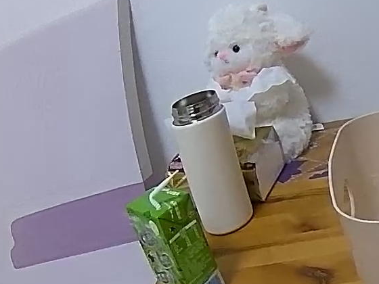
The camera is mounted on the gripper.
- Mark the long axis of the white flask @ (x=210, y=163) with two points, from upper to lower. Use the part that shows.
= (x=193, y=93) and (x=230, y=231)
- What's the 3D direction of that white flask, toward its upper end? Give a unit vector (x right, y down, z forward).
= x=-0.28, y=-0.91, z=-0.29
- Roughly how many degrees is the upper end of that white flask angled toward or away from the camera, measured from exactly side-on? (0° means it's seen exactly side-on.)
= 20 degrees toward
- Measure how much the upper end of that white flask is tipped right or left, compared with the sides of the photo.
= 15 degrees left
